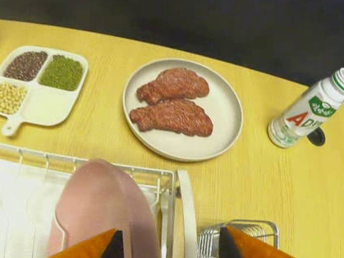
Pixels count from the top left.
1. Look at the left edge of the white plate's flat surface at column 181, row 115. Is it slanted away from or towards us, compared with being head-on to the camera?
towards
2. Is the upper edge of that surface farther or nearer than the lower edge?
farther
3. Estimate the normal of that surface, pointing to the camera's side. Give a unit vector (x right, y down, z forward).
[0.25, -0.47, -0.85]
